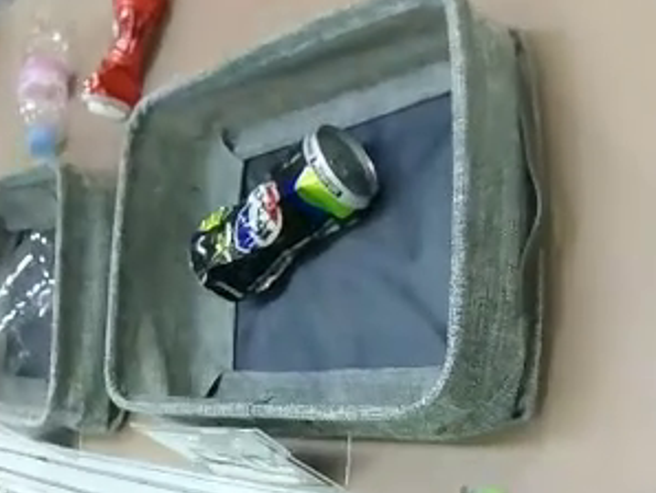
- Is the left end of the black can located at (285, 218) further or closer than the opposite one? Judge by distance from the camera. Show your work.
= Ends: left (203, 284); right (366, 151)
Axis, right to left (right, down, forward): (-0.71, 0.54, 0.45)
Result: further
